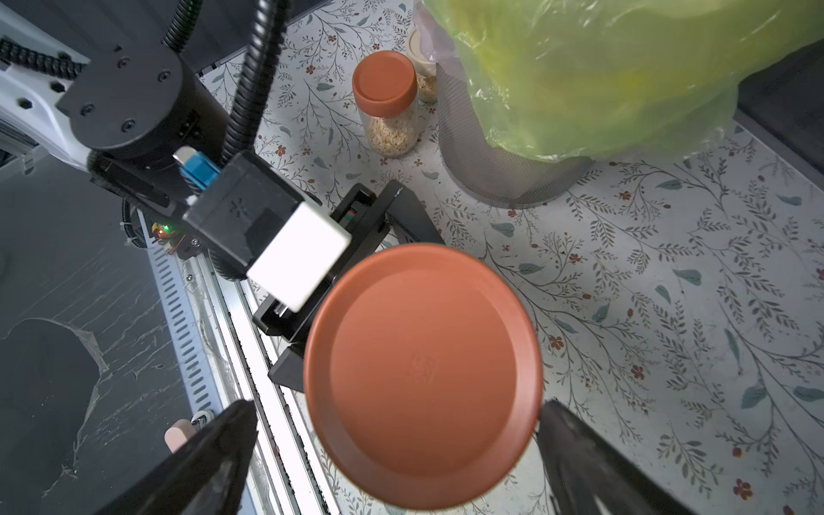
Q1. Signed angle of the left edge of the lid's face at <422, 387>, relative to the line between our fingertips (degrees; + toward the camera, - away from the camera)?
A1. -3

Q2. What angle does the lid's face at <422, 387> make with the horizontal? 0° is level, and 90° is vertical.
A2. 10 degrees.

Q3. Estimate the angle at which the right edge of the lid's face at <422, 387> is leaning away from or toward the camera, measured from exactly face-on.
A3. 2 degrees away from the camera.

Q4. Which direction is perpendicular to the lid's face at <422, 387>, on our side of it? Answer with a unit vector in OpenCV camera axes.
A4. [0.00, -0.13, -0.99]

